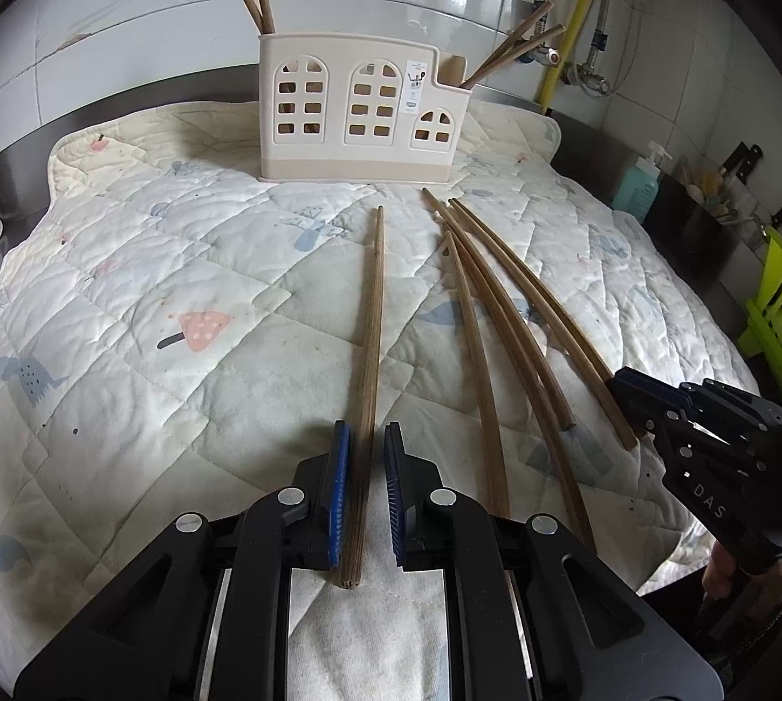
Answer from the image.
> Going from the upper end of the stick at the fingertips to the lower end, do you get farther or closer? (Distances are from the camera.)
Closer.
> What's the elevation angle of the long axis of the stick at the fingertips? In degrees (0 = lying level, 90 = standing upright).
1°.
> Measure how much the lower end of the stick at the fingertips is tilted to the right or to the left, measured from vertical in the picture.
5° left.
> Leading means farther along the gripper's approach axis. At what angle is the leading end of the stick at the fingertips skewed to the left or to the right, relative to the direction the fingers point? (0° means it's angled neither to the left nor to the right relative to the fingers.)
6° right.
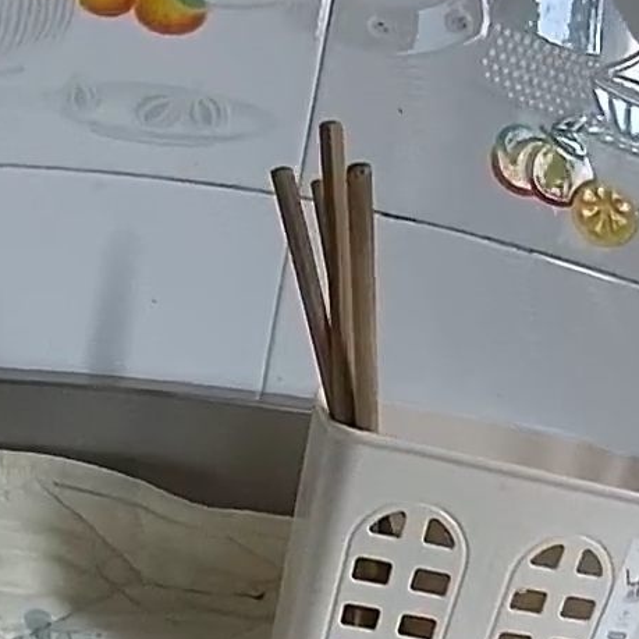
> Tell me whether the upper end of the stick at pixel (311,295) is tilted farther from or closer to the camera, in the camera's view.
Closer.
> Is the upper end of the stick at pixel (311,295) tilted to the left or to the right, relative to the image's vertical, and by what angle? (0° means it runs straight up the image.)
12° left.
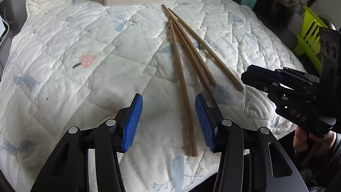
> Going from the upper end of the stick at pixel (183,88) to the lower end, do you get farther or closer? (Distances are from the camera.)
Closer.
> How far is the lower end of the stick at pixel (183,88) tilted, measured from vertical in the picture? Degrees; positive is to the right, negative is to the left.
10
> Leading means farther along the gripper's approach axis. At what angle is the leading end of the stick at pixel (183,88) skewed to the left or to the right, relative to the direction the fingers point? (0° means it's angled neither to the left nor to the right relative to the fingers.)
7° left.
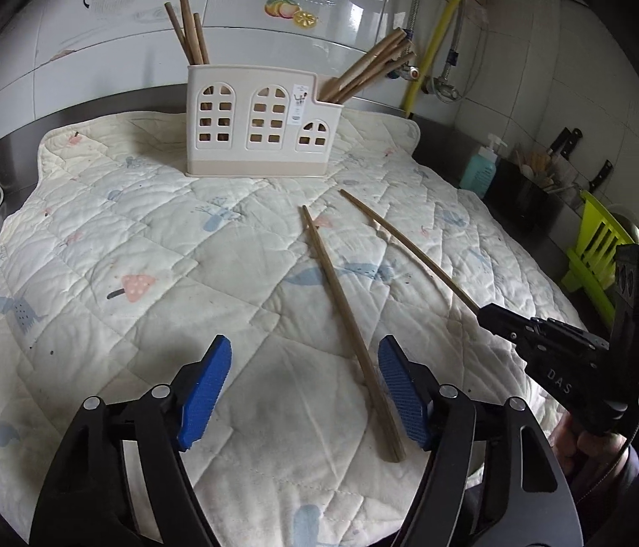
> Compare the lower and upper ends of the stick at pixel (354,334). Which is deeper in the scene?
Upper.
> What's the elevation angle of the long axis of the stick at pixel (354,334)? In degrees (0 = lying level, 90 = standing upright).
1°.
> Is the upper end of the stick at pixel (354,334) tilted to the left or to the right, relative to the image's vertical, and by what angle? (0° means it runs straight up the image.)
21° left.
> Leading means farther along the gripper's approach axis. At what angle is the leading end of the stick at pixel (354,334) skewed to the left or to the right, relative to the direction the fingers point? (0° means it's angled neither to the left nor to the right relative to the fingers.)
15° left.
